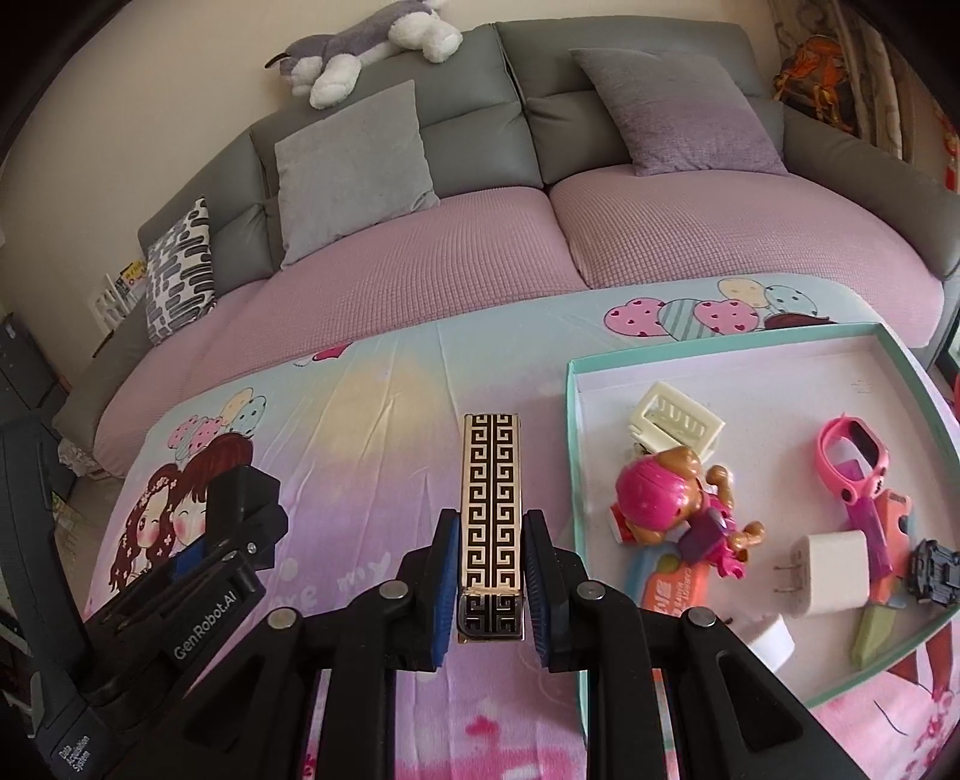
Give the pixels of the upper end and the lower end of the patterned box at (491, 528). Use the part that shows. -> (492, 413) and (489, 642)
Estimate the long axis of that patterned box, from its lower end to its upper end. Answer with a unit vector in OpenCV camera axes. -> (0.03, -0.78, 0.63)
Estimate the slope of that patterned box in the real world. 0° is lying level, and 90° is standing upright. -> 5 degrees
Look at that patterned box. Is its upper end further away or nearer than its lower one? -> Further away
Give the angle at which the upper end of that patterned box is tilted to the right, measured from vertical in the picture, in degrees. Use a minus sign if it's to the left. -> 1
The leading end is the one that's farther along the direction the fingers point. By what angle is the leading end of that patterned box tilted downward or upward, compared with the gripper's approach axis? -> 41 degrees upward
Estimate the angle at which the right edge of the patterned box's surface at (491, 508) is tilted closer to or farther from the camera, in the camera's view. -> 2 degrees closer to the camera
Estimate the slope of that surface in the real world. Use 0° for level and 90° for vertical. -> 14 degrees
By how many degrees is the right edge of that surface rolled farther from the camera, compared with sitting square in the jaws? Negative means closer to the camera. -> -3
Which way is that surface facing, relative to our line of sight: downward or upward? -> Upward
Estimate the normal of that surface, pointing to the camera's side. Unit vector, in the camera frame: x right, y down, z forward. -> (-0.06, -0.65, -0.76)
